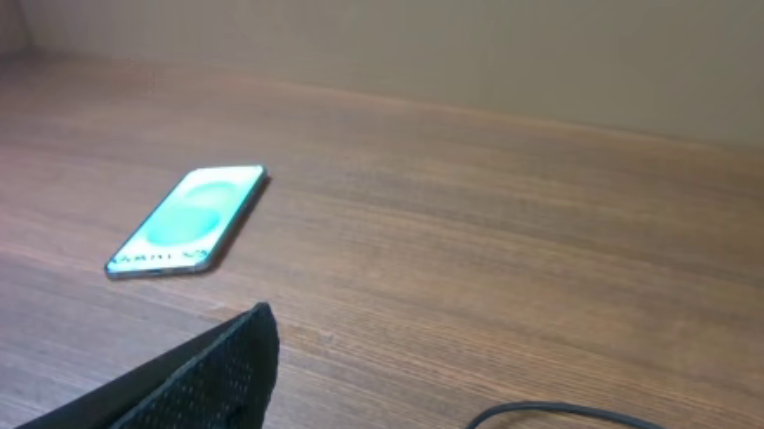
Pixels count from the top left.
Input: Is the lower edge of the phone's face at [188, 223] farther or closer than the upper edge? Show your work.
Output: Normal (right, down, forward): (-0.13, -0.83, -0.54)
Result: Closer
